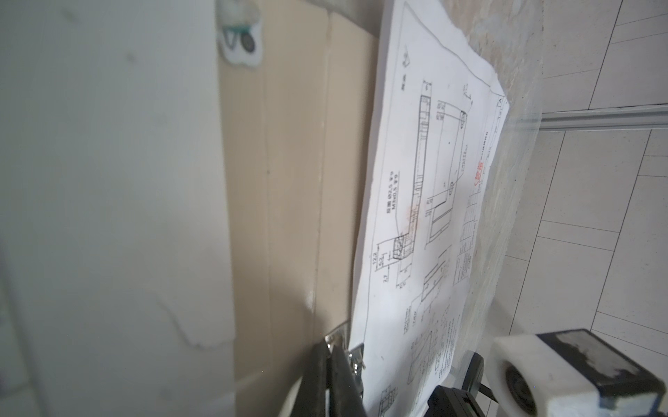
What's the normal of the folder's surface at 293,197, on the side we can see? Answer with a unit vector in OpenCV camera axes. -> [0.71, 0.19, -0.68]
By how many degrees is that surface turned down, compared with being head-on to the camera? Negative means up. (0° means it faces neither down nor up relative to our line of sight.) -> 11
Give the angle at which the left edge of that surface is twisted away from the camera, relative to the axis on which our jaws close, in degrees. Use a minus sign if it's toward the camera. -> -42
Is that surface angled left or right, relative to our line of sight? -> right
